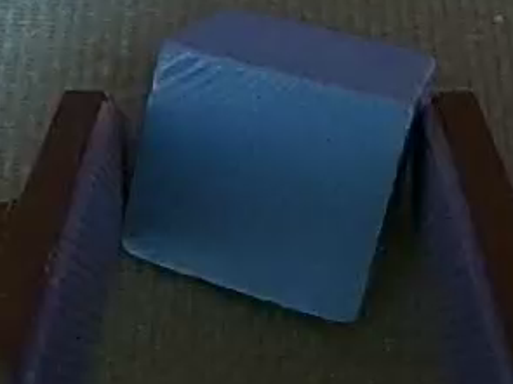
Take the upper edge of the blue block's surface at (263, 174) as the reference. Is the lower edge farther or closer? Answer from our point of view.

Farther

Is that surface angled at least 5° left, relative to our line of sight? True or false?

True

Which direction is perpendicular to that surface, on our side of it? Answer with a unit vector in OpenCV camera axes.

(-0.23, 0.28, -0.93)

